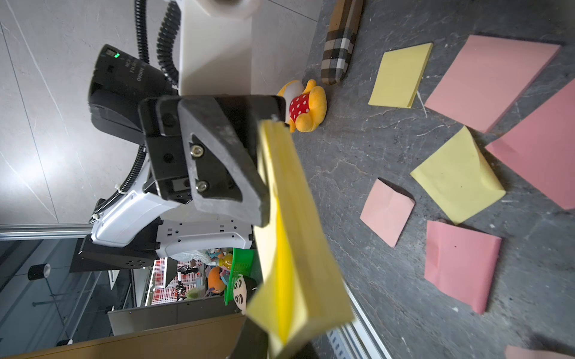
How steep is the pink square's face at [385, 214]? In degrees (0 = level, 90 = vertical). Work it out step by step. Normal (right, down, forward): [-0.91, -0.05, -0.41]
Up: [-0.90, -0.06, -0.43]
Result: 1 degree
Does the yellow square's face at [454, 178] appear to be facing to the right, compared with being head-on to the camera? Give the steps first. Normal (right, down, forward): [-0.88, -0.05, -0.47]
Result: no
